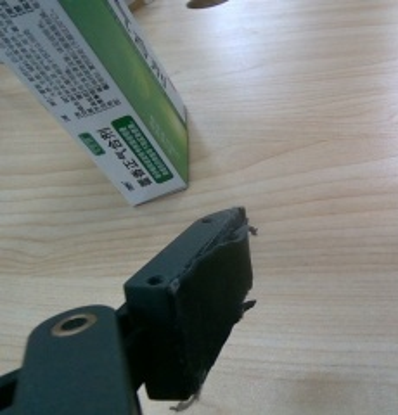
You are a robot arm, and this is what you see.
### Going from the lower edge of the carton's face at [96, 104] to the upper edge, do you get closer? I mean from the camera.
yes

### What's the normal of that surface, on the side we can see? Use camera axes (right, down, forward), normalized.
[0.09, 0.64, -0.76]

